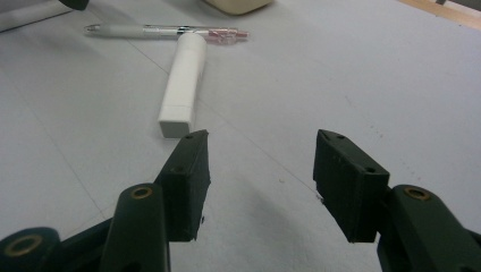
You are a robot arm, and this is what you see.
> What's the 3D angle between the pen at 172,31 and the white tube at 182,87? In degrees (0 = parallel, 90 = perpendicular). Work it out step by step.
Ends: right 247,34; left 84,29
Axis, left to right (right, down, forward): [1.00, 0.00, 0.07]
Other ends: upper 194,33; lower 170,138
Other axis, lower to upper: [0.02, -0.81, 0.58]
Result: 86°.
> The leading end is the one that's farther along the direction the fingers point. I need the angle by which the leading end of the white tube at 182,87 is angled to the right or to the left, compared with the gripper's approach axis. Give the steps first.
Ends: upper 194,33; lower 170,138
Axis, lower to upper (right, down, forward): [0.02, -0.81, 0.58]
Fingers: [-0.01, -0.31, 0.95]
Result: 2° right.
